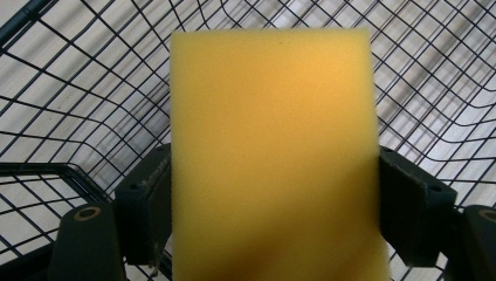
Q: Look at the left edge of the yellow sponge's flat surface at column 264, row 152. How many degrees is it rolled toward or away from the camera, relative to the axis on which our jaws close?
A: toward by 2 deg
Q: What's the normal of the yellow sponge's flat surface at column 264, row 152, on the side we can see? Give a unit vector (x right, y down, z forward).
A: [0.03, -0.03, -1.00]
